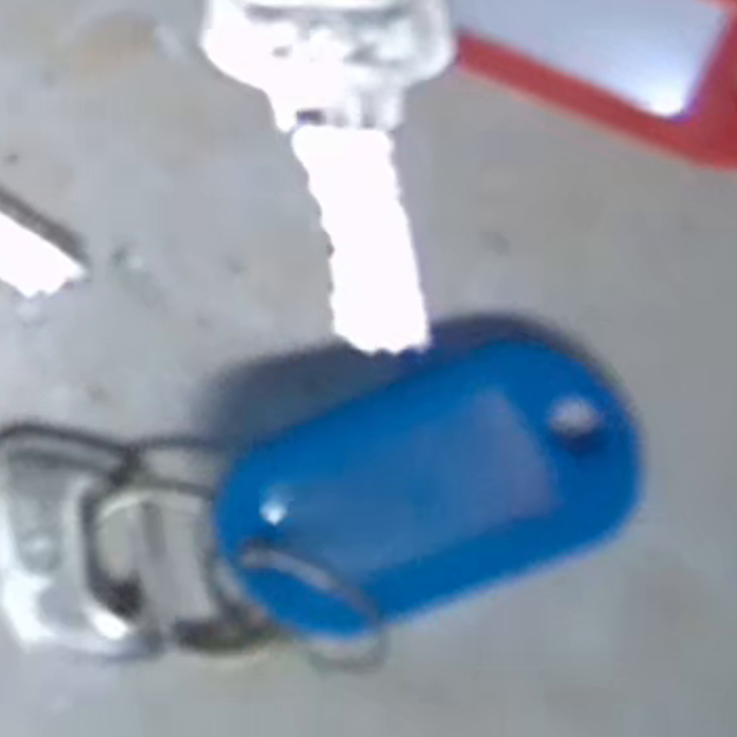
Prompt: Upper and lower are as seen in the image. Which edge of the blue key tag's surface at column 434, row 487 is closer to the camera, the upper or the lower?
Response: The upper edge

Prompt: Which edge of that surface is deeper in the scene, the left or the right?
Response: The right edge

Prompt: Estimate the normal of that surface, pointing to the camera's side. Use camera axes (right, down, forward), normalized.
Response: [0.40, 0.38, -0.83]

